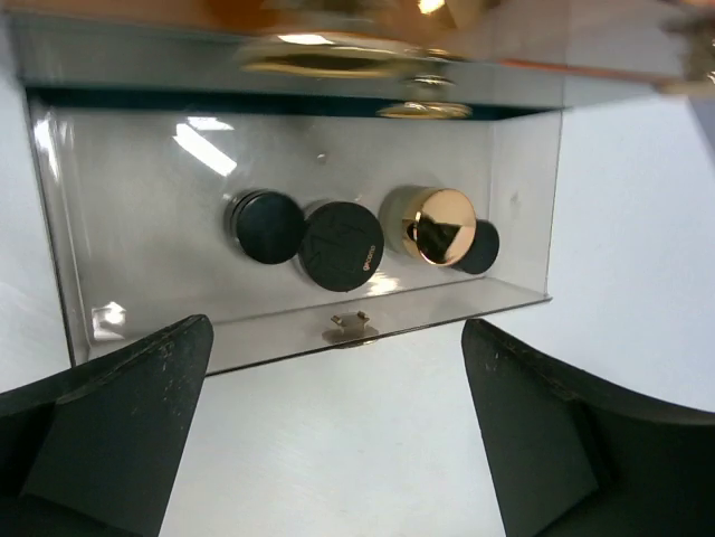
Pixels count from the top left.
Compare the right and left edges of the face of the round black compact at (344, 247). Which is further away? right
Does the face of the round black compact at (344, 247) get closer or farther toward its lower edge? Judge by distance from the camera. farther
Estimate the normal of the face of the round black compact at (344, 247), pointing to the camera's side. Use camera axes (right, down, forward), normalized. [0.47, 0.19, -0.86]
